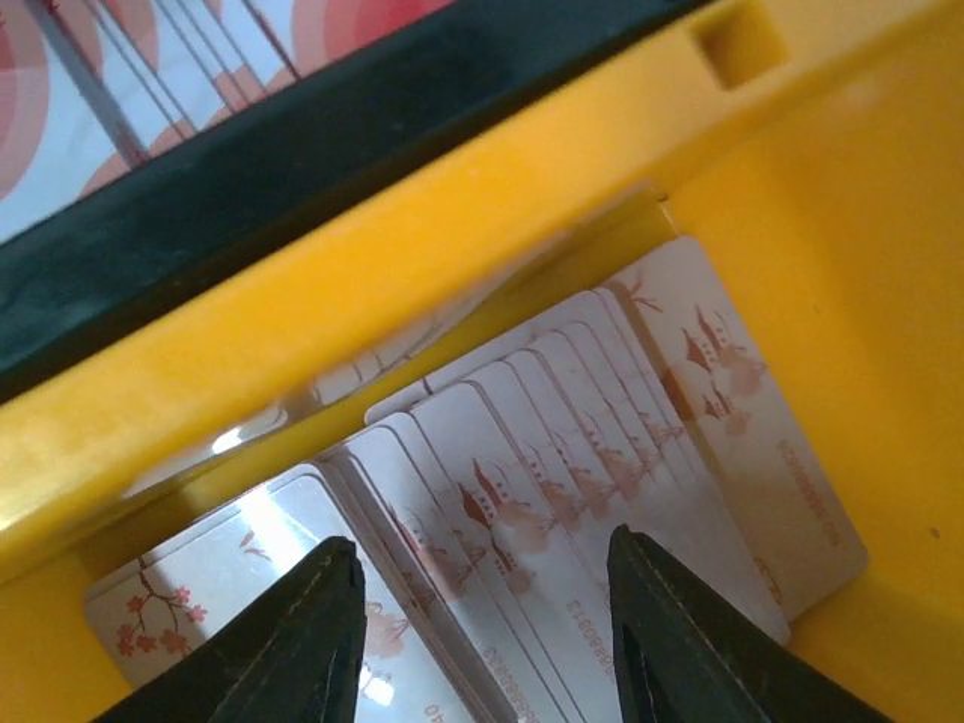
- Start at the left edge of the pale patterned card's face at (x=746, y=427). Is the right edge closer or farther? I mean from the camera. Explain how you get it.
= Normal (right, down, forward): x=0.09, y=0.02, z=-1.00
Result: Farther.
